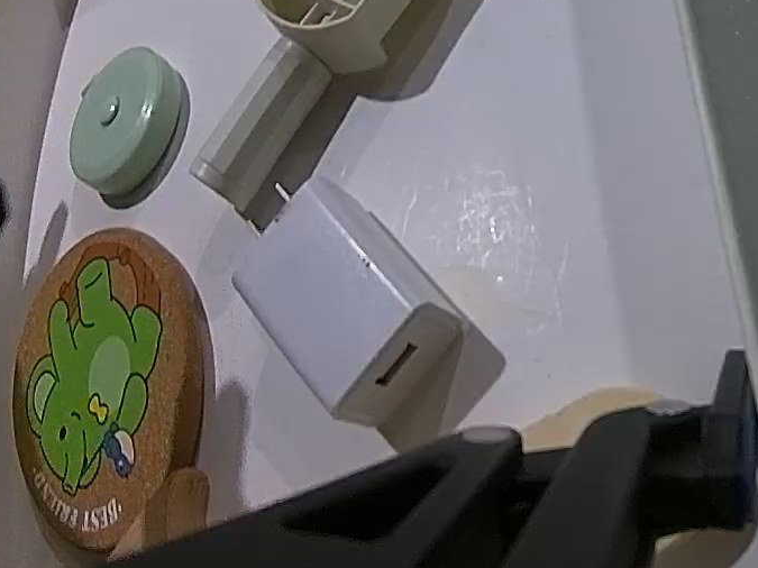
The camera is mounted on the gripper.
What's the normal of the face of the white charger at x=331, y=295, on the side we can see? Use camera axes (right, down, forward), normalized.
[-0.53, -0.23, -0.82]
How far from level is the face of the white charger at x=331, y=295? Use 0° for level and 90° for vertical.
2 degrees
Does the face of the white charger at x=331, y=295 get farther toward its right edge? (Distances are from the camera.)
no
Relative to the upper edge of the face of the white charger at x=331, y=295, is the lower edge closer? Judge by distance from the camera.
yes
